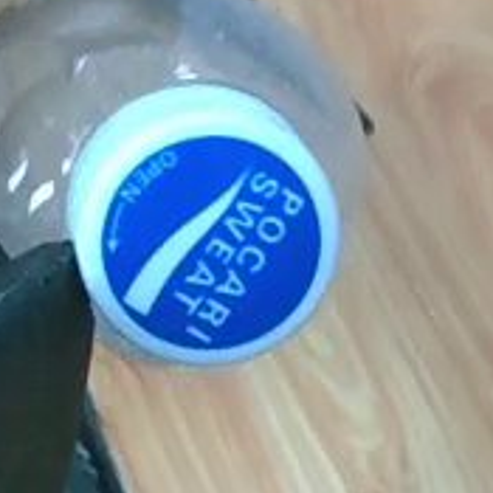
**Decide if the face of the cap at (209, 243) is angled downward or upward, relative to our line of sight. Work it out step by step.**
Normal (right, down, forward): [0.11, 0.22, -0.97]
Result: Downward.

